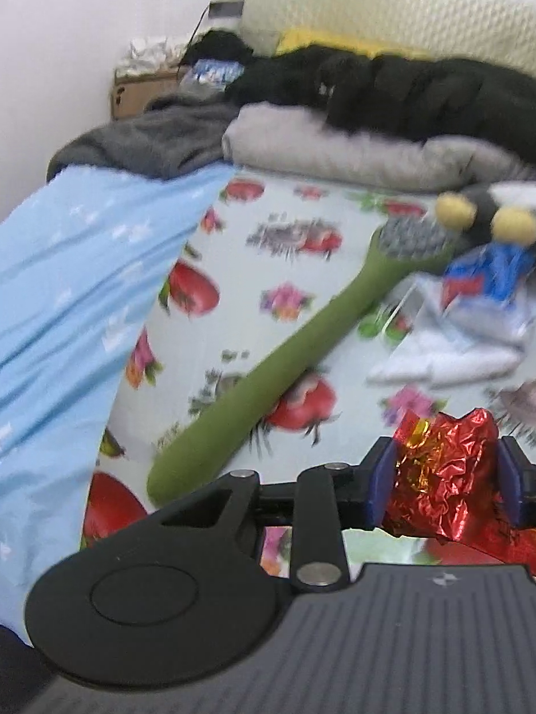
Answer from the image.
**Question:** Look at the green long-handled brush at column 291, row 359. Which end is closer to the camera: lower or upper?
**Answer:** the lower end

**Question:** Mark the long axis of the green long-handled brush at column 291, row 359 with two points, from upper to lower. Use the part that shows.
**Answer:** column 438, row 219 and column 158, row 508

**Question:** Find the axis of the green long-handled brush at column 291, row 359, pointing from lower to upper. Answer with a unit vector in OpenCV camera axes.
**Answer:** x=0.62, y=-0.59, z=0.52

